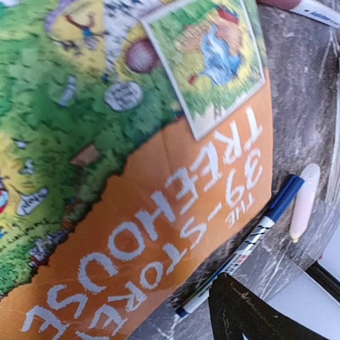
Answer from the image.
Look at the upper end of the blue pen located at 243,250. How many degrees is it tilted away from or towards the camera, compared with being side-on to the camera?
2° away.
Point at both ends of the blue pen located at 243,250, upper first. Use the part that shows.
300,177 and 177,313
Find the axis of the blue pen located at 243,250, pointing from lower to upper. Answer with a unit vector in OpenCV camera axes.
x=0.67, y=-0.74, z=0.07
